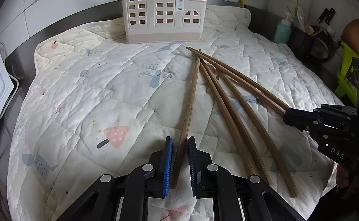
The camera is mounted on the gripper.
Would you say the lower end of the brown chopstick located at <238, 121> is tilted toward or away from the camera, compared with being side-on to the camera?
Toward
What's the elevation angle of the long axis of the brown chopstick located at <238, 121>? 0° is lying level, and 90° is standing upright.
0 degrees
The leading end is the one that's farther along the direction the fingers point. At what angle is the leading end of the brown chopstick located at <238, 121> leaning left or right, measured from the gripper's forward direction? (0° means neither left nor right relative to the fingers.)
14 degrees left
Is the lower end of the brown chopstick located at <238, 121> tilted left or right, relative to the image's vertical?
Right
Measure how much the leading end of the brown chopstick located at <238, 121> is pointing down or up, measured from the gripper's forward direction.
33 degrees up
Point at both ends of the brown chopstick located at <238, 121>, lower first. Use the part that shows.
<268, 185> and <201, 61>
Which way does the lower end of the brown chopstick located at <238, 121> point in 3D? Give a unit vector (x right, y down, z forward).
x=0.21, y=0.75, z=-0.63
